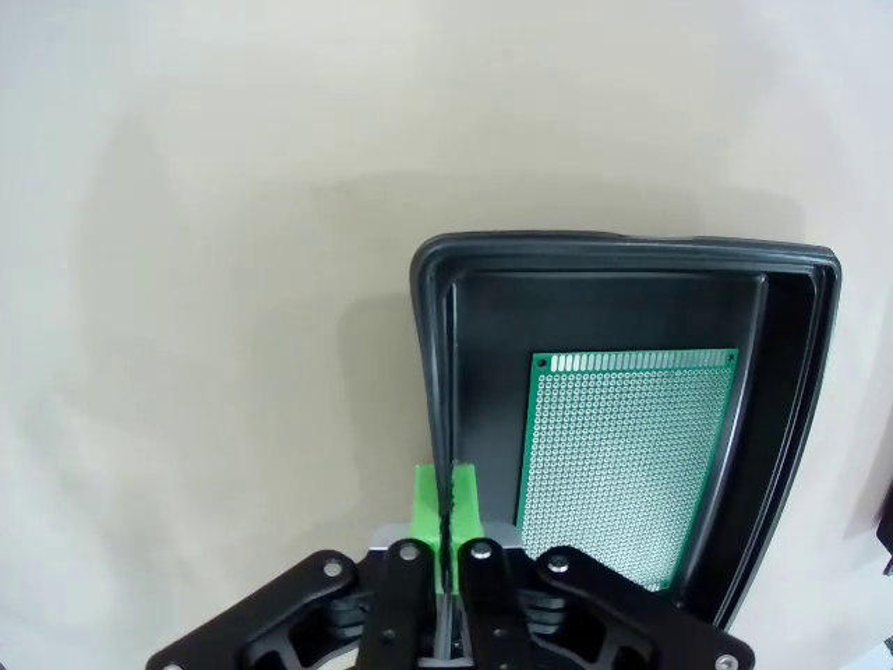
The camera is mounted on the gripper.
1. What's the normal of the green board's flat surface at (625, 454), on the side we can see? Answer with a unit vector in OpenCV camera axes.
(0.08, 0.32, -0.94)
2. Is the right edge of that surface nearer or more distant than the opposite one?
more distant
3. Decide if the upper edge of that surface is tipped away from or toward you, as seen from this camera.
toward me
